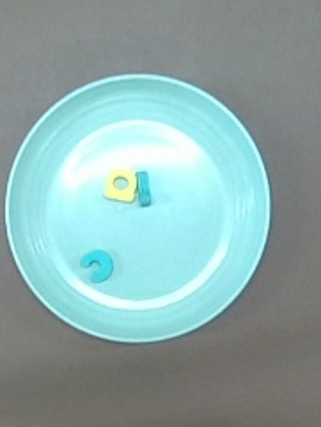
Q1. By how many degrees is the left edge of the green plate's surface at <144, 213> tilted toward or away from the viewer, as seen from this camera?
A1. Toward by 3 degrees

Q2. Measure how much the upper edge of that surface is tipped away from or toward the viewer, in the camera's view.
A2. 0 degrees

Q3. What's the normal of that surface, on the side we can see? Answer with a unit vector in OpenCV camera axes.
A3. x=0.08, y=-0.01, z=-1.00

